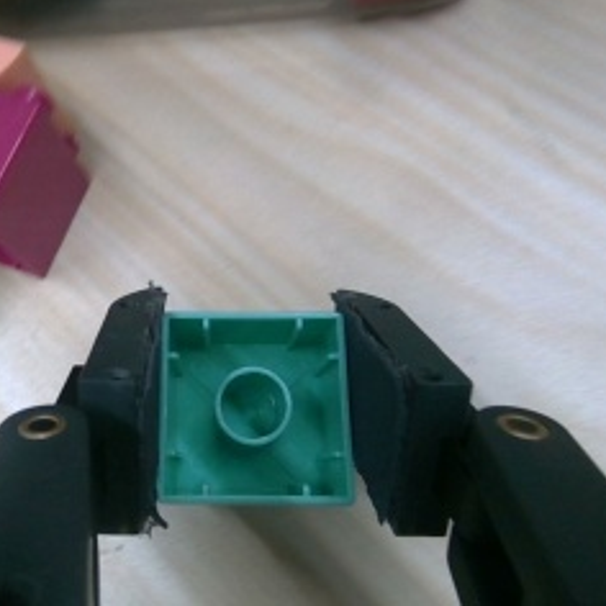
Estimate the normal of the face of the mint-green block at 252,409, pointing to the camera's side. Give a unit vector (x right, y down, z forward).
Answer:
[0.13, -0.38, -0.92]
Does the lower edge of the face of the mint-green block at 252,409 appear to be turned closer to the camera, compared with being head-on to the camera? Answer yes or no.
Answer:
yes
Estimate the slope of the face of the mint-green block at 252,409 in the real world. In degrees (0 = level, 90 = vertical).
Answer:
7 degrees
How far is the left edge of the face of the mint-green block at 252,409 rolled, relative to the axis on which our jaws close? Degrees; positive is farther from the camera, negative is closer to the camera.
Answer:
2
